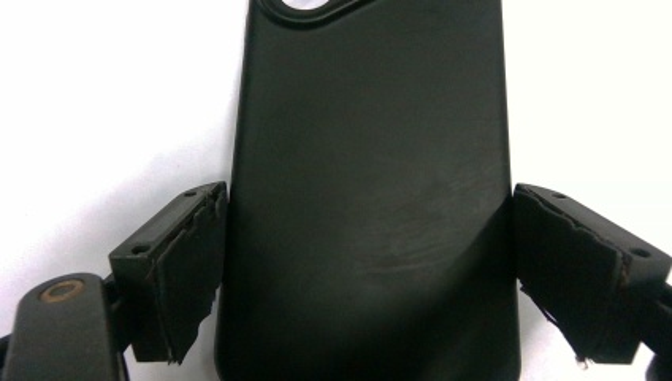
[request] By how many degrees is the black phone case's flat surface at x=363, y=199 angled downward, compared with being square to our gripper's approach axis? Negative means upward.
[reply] -27
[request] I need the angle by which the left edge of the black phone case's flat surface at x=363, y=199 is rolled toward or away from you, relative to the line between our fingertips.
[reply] 1 degree away
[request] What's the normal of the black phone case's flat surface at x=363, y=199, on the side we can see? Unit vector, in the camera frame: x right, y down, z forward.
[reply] [-0.01, -0.16, -0.99]
